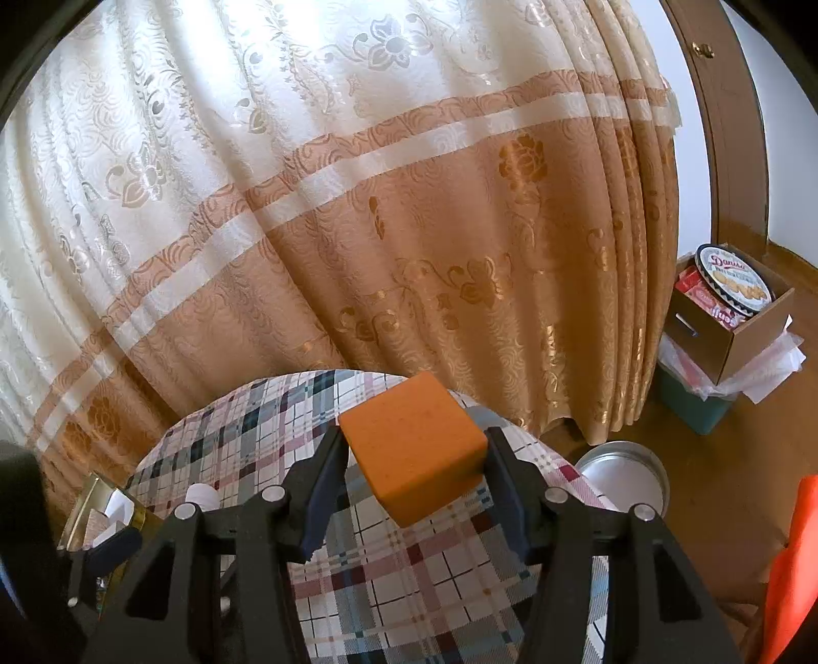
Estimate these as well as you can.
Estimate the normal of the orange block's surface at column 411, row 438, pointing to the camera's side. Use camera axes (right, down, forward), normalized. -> [-0.11, -0.73, -0.67]
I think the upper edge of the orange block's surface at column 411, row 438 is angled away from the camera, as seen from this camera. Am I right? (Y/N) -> Y
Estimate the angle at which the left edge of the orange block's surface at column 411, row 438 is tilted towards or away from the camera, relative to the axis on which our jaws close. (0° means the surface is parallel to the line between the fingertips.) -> 6 degrees away.
